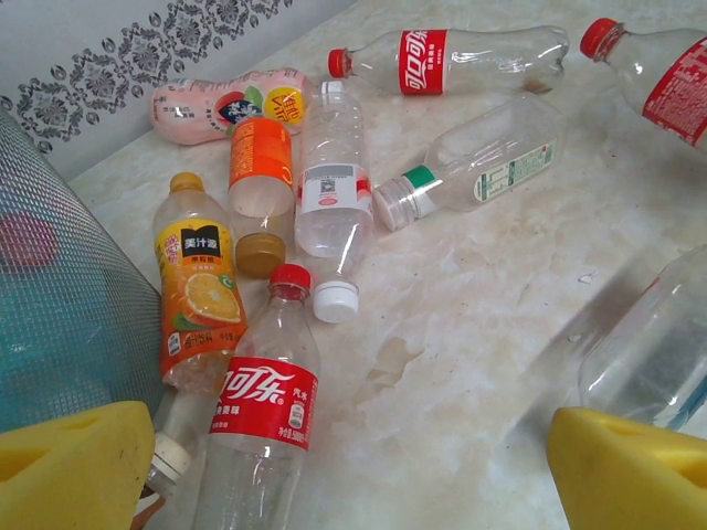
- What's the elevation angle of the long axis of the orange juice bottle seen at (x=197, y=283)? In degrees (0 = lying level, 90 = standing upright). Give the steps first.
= Ends: lower (x=207, y=395); upper (x=188, y=172)
Axis, upper to lower (right, down, forward): x=0.28, y=0.76, z=-0.58
Up: x=-0.15, y=-0.57, z=-0.81
Result: 0°
